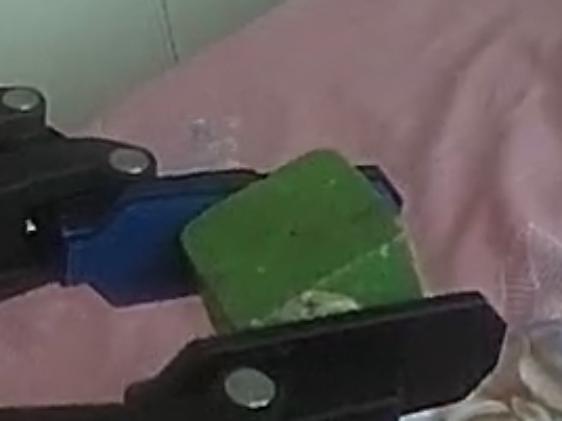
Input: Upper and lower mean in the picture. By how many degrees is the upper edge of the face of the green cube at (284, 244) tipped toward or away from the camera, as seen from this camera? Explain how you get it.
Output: Normal (right, down, forward): x=-0.29, y=-0.76, z=-0.58
Result: away by 51 deg
